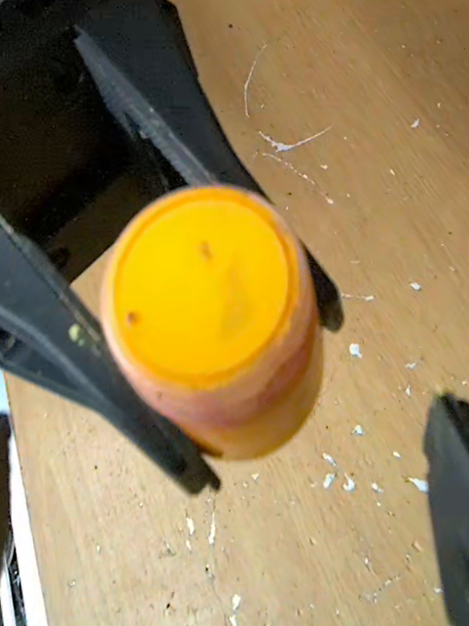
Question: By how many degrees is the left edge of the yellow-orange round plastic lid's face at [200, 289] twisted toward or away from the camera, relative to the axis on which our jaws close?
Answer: 15° away

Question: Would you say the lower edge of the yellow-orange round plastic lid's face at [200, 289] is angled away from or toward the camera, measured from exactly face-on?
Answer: Toward

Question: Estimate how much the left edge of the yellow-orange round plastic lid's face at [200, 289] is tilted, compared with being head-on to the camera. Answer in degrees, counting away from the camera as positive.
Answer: 15

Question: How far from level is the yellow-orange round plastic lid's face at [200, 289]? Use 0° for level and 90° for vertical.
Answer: 8°

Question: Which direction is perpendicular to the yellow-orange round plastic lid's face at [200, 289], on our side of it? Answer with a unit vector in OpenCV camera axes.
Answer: (-0.21, -0.19, -0.96)

